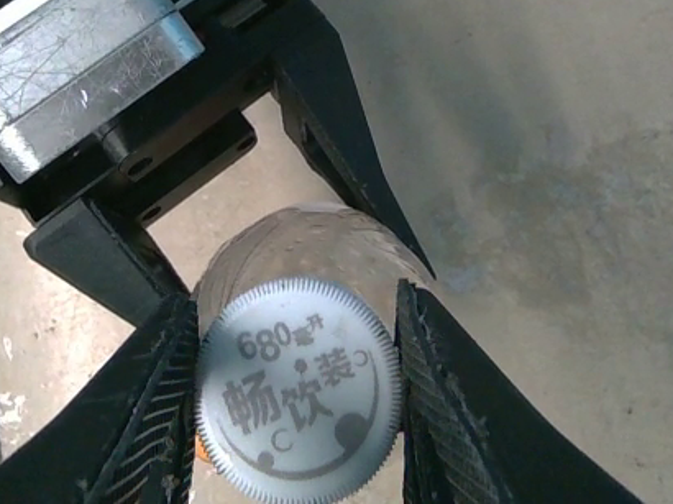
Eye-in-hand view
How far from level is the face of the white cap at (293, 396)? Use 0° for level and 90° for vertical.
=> 5°.
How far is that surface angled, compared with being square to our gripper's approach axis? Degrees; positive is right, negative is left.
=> -1
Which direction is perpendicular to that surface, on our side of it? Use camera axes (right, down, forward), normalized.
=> [0.04, 0.02, -1.00]
